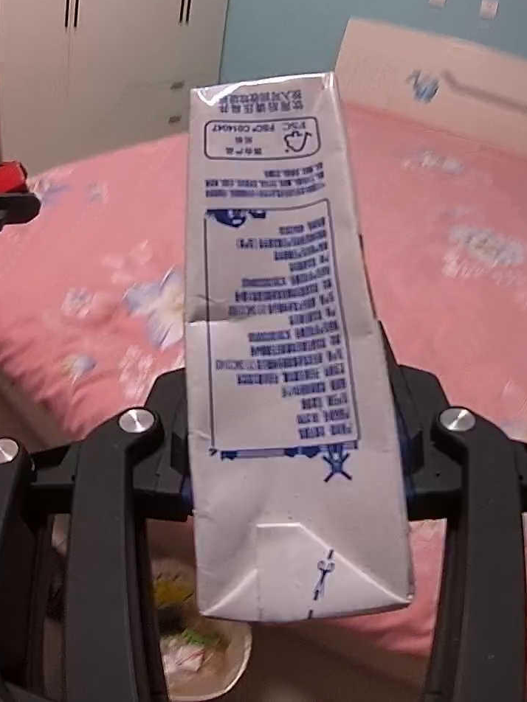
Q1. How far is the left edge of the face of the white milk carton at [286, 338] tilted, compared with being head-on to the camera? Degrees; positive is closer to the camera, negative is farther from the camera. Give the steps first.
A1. Normal (right, down, forward): (-0.09, -0.18, -0.98)
Result: -2

